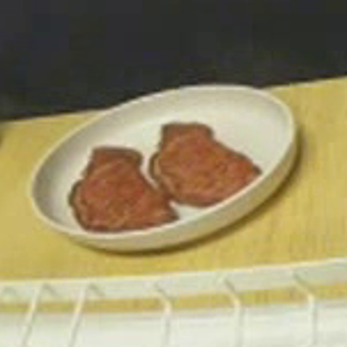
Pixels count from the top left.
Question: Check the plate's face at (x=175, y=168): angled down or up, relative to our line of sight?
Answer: Up.

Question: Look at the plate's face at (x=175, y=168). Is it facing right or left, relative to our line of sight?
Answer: Left.

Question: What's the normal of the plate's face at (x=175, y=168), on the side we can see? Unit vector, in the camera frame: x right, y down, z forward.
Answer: x=-0.33, y=-0.77, z=-0.54

